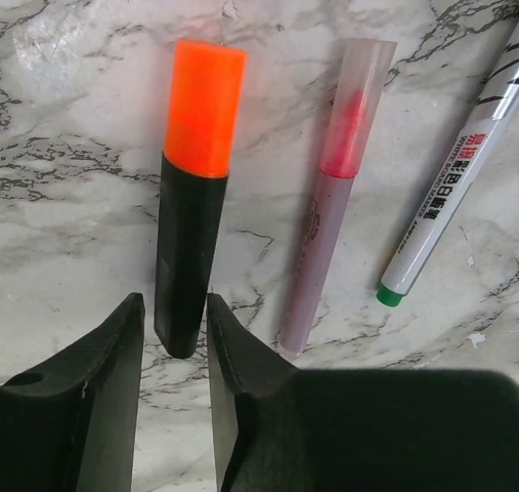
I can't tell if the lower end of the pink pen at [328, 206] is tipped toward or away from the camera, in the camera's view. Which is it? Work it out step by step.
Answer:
Ends: lower [290, 352]; upper [371, 39]
Axis, upper to lower (right, down, forward): (-0.15, 0.87, 0.47)
Result: away
